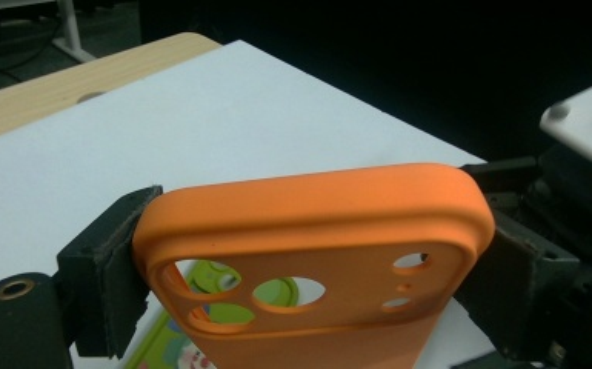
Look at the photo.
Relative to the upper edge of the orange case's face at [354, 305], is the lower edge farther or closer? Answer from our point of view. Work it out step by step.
Normal (right, down, forward): [0.04, 0.69, -0.72]
Result: Farther

